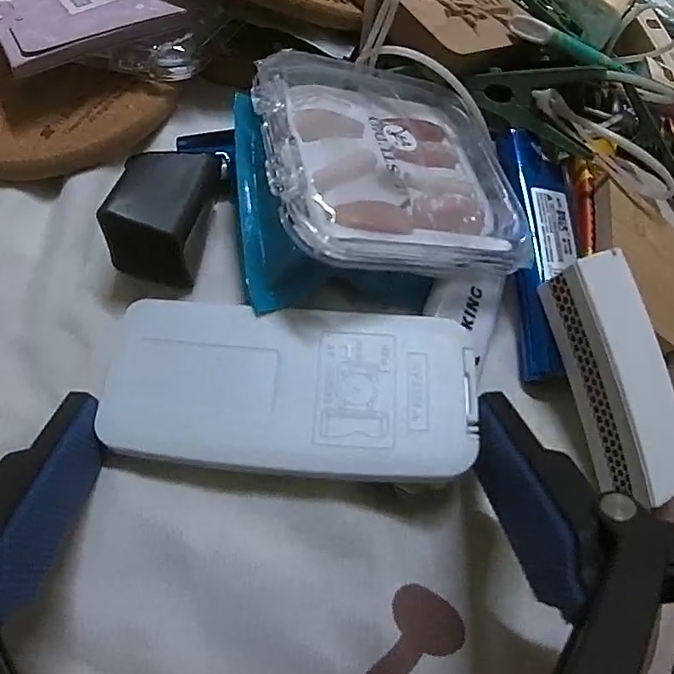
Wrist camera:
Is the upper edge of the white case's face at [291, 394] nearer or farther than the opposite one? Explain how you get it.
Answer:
Normal (right, down, forward): [0.05, -0.45, -0.89]
Result: Farther
